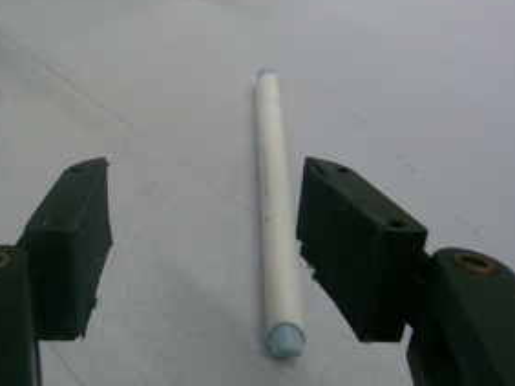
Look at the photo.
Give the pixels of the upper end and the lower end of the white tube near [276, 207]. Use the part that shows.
[266, 68] and [287, 357]
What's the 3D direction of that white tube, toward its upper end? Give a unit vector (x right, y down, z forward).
[-0.02, -0.79, 0.61]
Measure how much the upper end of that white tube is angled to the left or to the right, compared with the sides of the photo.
4° left.
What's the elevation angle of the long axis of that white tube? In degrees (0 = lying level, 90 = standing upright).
1°.
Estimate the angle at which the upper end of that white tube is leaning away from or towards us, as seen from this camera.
40° away.
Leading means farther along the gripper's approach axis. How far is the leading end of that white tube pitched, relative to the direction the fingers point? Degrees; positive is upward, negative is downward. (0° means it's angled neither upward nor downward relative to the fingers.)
31
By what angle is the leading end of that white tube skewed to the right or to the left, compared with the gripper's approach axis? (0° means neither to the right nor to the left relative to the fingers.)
8° right.
